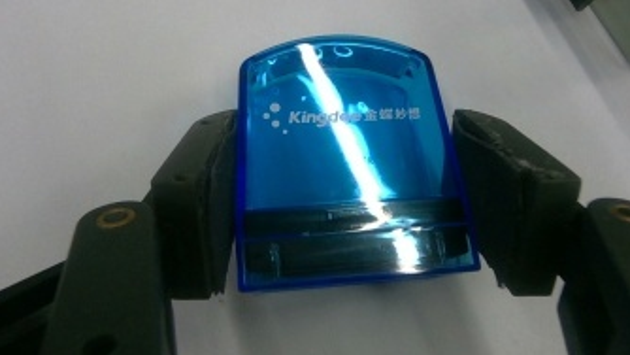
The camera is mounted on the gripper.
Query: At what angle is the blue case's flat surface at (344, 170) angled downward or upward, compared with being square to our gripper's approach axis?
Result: 37° upward
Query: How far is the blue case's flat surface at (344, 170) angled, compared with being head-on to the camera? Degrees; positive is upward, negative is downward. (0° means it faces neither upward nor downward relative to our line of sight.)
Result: 16
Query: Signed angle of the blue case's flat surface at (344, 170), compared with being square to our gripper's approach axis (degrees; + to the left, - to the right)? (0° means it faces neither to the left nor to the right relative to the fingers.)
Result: -1
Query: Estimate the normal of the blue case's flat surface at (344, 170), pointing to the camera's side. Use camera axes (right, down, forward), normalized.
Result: (0.02, -0.26, -0.97)
